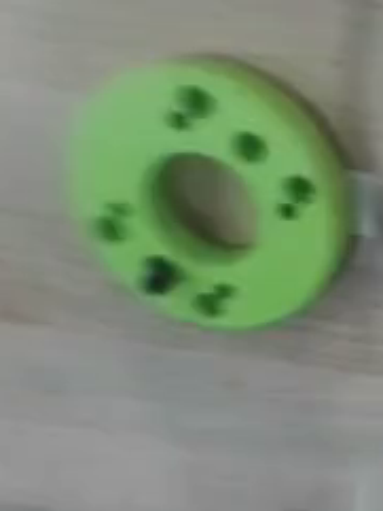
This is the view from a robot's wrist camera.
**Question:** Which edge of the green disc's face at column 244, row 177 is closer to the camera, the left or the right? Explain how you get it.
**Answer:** Normal (right, down, forward): x=-0.43, y=0.37, z=-0.83
Result: the right edge

